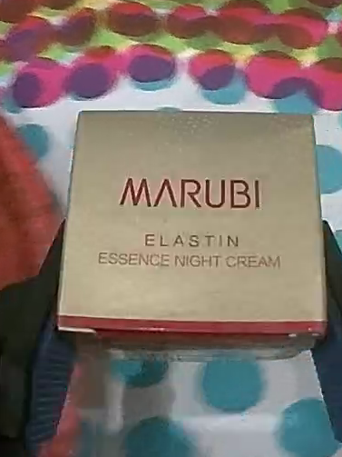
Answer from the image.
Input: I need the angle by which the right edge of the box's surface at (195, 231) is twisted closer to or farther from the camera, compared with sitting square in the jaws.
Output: 0 degrees.
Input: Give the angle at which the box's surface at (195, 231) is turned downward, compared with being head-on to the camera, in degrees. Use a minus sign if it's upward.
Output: -21
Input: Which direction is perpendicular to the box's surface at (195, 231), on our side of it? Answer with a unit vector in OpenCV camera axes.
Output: (-0.02, -0.36, -0.93)
